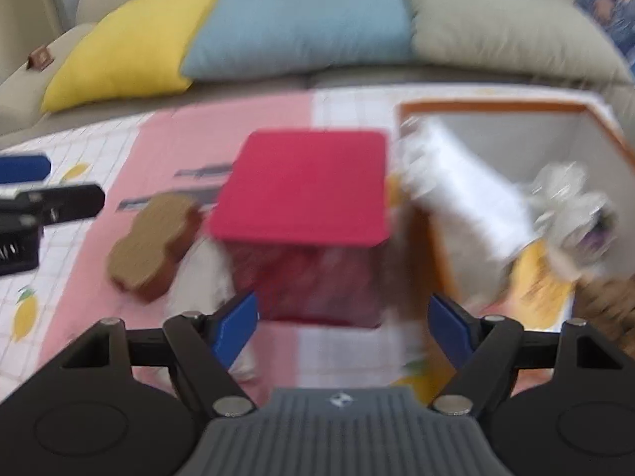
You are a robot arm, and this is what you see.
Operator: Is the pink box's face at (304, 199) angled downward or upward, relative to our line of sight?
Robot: up
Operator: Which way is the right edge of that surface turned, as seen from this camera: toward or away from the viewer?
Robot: toward
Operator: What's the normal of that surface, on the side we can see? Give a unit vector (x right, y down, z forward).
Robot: x=-0.12, y=-0.62, z=-0.78
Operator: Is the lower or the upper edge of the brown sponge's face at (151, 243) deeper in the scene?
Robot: upper
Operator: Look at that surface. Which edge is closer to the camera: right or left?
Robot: right
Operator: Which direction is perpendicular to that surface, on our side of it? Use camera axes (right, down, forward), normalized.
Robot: x=-0.15, y=-0.59, z=-0.79
